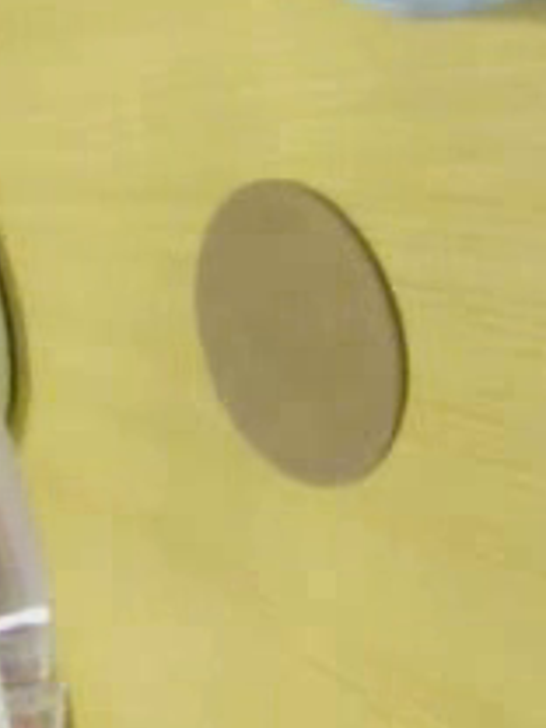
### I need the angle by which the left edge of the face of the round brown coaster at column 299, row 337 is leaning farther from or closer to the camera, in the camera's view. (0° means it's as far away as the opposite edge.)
51 degrees farther from the camera

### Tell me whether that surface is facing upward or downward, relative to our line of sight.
Downward

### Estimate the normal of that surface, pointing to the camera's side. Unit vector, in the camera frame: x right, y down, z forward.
[-0.78, 0.21, -0.59]

